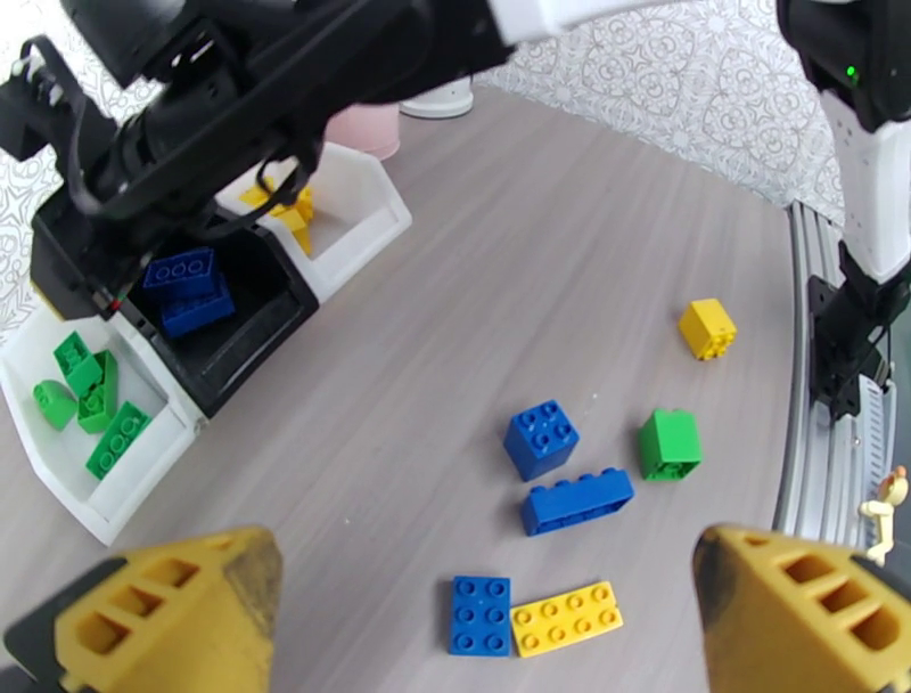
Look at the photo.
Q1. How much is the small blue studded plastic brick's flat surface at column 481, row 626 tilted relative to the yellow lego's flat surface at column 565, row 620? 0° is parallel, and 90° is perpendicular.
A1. 2 degrees

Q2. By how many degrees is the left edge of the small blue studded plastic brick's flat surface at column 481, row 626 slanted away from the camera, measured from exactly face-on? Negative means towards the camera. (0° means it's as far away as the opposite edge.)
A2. -4

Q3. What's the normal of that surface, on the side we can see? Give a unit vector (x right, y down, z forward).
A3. (0.03, -0.59, -0.81)

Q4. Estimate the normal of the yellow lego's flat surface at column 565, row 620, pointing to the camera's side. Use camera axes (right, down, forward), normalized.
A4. (0.05, -0.61, -0.79)

